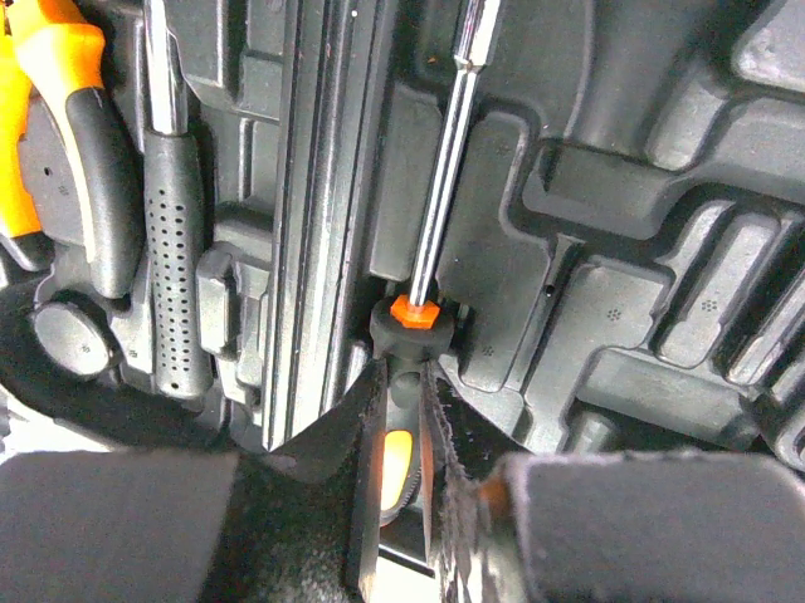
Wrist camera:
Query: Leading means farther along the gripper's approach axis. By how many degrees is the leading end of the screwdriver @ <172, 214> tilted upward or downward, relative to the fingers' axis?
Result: 72° up.
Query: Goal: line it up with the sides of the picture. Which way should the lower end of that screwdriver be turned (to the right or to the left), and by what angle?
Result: Turn it 3° left.
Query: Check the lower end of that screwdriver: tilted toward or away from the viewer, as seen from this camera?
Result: Away.
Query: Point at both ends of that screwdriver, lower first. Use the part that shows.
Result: <183, 401> and <161, 0>
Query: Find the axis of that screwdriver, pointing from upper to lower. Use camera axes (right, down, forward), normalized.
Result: (-0.19, 0.84, 0.51)
